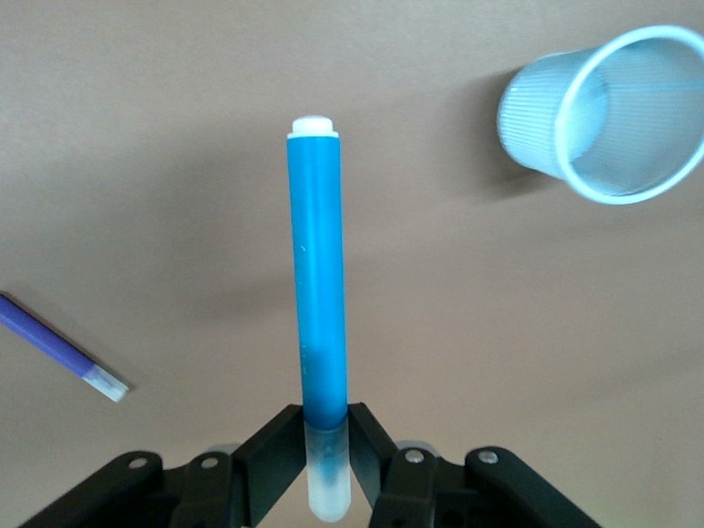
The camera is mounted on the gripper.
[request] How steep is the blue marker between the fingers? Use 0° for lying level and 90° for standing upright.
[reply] 11 degrees
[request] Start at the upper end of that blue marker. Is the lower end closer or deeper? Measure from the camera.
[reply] deeper
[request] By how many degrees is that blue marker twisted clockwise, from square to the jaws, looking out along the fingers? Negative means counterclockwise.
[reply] -1
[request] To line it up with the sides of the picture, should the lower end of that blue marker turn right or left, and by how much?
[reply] turn it left by 3 degrees
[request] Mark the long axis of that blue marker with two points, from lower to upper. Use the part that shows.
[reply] <331, 522> and <313, 115>
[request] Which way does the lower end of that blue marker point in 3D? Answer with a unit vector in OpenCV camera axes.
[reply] (0.03, 0.98, 0.20)
